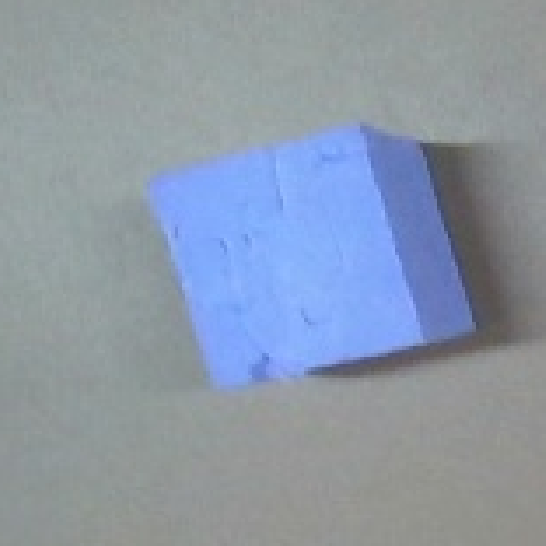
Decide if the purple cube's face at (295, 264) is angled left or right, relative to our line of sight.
left
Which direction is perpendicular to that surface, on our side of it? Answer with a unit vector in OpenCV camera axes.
(-0.34, 0.01, -0.94)
